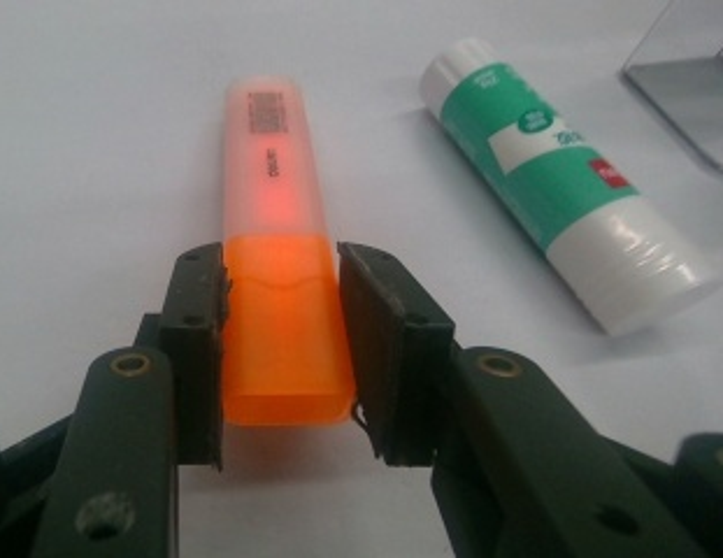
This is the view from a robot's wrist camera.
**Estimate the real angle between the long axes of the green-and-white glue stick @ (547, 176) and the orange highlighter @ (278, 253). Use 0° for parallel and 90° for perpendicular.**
20°.

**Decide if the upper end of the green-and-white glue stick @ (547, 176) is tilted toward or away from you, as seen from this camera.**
Away.

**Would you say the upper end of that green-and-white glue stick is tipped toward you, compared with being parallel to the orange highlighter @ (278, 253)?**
Yes.

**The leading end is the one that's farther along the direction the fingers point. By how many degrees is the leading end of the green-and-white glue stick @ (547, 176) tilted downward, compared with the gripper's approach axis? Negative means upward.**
-41

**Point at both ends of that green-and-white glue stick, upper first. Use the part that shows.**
(441, 53) and (667, 315)

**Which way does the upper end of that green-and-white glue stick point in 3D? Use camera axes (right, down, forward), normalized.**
[-0.42, -0.81, 0.40]

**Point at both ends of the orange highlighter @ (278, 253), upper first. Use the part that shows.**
(264, 77) and (291, 425)

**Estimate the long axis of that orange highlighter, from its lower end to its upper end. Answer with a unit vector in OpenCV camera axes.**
[-0.16, -0.76, 0.63]

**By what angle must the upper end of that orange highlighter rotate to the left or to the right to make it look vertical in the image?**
Turn it right by 4°.

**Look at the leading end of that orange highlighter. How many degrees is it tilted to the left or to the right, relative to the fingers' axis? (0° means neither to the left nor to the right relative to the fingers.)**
0°.

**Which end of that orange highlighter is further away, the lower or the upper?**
Upper.

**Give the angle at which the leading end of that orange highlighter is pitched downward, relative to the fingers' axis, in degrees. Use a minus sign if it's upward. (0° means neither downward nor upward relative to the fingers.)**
-32

